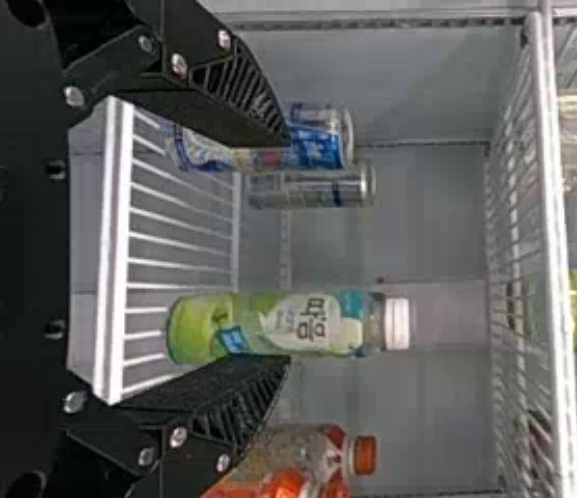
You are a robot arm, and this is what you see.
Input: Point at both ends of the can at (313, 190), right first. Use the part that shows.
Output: (375, 186) and (247, 193)
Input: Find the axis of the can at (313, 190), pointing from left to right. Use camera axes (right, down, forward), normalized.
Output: x=0.95, y=-0.05, z=-0.32
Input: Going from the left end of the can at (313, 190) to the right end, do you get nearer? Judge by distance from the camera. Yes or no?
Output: yes
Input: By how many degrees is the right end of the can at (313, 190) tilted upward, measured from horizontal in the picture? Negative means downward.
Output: 3
